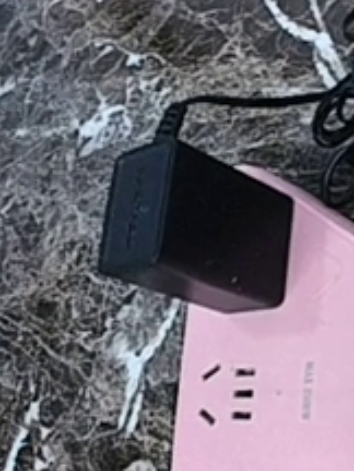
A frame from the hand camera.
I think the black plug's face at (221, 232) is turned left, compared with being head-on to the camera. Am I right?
no

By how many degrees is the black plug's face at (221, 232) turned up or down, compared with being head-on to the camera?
up by 7 deg

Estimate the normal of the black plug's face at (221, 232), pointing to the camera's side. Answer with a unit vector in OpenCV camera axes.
x=0.67, y=-0.09, z=-0.74

